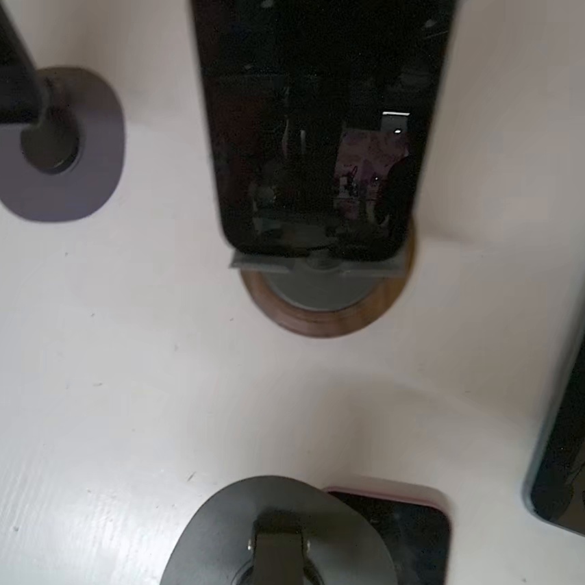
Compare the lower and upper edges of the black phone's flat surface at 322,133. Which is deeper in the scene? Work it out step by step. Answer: Normal (right, down, forward): [-0.09, 0.65, -0.76]
Result: the lower edge
